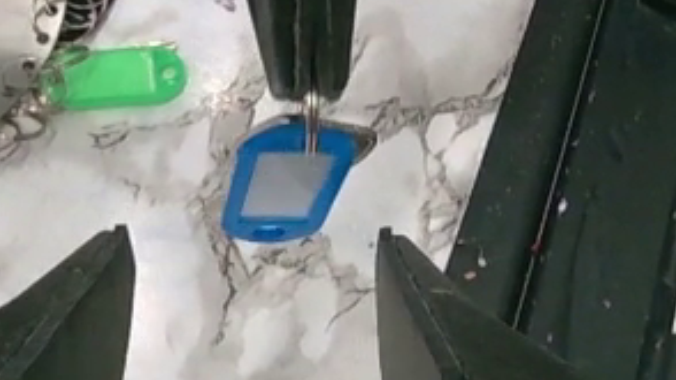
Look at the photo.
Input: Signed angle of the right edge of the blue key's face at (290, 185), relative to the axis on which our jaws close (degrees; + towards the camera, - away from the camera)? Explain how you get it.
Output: Normal (right, down, forward): [0.05, 0.83, -0.56]
Line between the fingertips: [1.00, 0.00, 0.05]
Result: -1
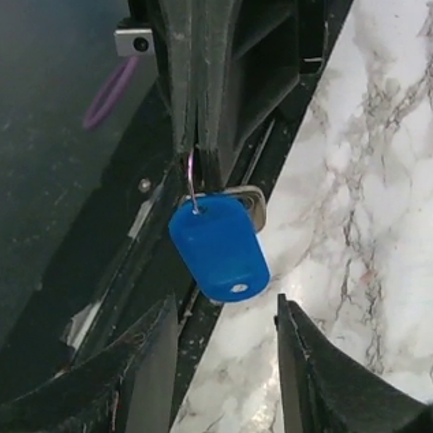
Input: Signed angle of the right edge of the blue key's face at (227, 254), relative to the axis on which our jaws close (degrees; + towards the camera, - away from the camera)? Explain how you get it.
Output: Normal (right, down, forward): [0.09, 0.56, -0.82]
Line between the fingertips: [1.00, -0.01, -0.06]
Result: -8
